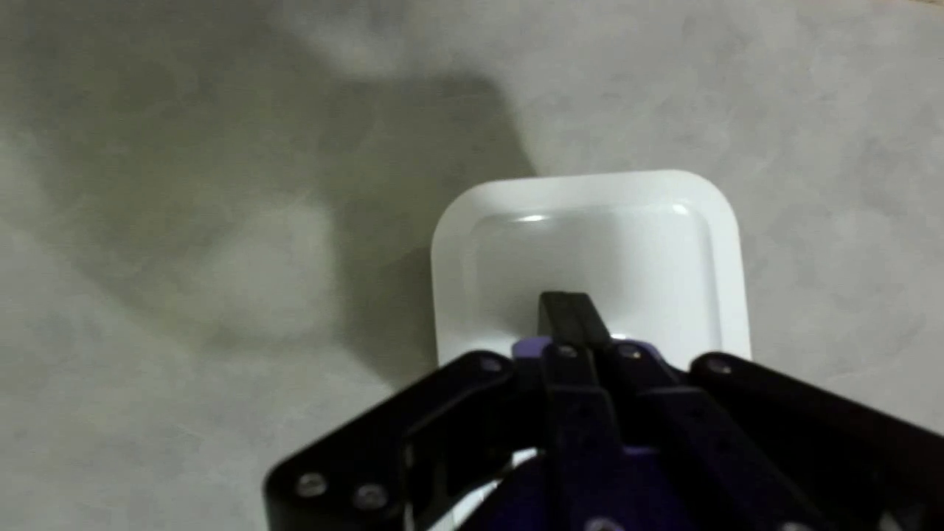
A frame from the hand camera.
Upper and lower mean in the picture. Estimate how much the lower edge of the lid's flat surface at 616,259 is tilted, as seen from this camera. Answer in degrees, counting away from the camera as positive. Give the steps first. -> Normal (right, down, forward): x=0.00, y=0.00, z=-1.00
Result: -1
